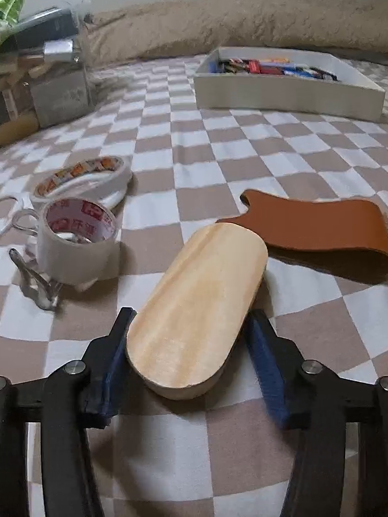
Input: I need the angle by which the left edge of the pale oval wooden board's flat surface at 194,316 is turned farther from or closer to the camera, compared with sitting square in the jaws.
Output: farther from the camera by 2°
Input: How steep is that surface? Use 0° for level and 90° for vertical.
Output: 4°
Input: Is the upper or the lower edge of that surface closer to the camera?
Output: the lower edge
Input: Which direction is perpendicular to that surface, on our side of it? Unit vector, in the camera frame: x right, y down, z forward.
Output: x=-0.03, y=-0.63, z=-0.78
